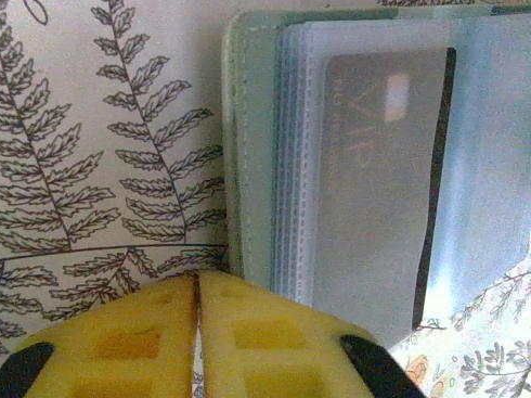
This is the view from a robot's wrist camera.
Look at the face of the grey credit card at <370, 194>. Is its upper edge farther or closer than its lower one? closer
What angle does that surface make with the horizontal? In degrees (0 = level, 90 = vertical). 1 degree
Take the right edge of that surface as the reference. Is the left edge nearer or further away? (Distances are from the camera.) nearer
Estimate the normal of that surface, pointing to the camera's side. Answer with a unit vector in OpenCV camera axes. [0.67, 0.29, -0.69]
